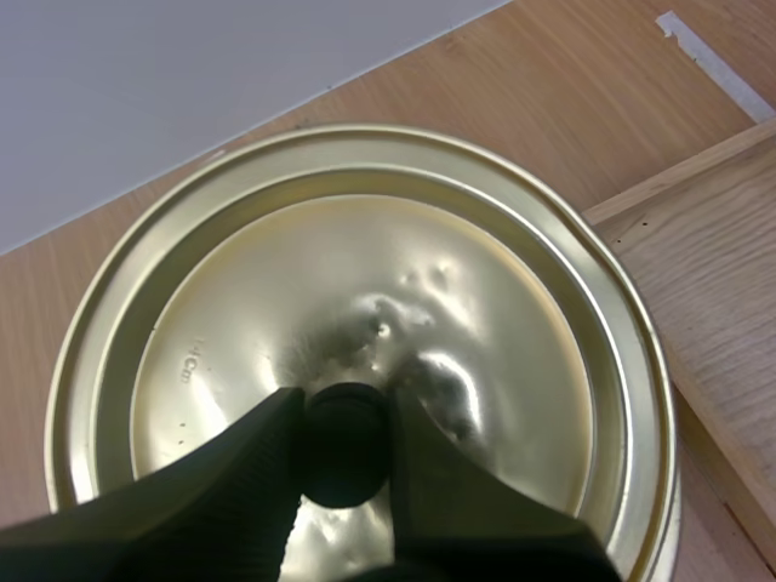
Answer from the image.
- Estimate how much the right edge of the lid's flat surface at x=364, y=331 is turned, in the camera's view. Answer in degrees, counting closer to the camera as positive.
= 6
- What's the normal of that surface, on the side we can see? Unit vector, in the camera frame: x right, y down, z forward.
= [-0.06, -0.09, -0.99]
